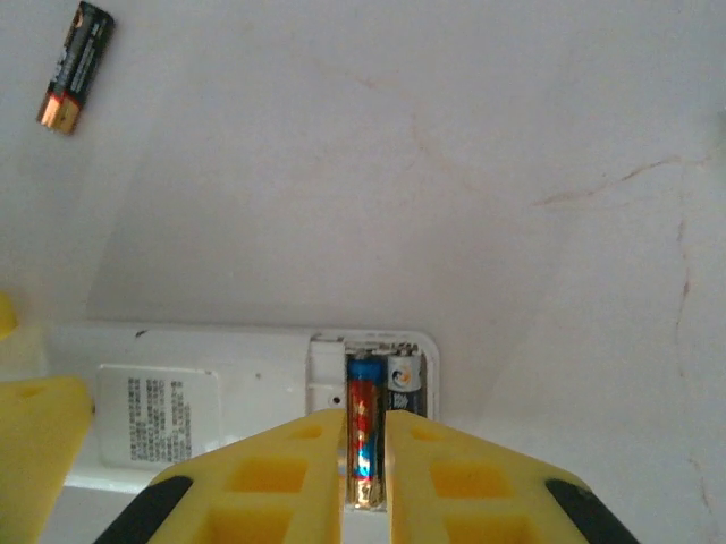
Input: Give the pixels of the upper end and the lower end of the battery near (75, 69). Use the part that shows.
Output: (99, 8) and (52, 129)
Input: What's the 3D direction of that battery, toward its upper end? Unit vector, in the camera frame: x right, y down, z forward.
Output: (0.44, -0.89, -0.11)
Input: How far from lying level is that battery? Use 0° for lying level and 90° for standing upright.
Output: 0°
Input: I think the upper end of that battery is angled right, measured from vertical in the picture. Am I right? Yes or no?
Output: yes
